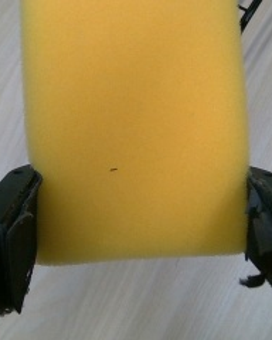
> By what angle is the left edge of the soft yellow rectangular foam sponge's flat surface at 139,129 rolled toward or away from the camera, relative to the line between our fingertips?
Away from the camera by 3°.
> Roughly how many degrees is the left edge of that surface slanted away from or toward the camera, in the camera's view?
Toward the camera by 2°.
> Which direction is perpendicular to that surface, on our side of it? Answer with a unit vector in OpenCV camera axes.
(0.03, -0.01, -1.00)
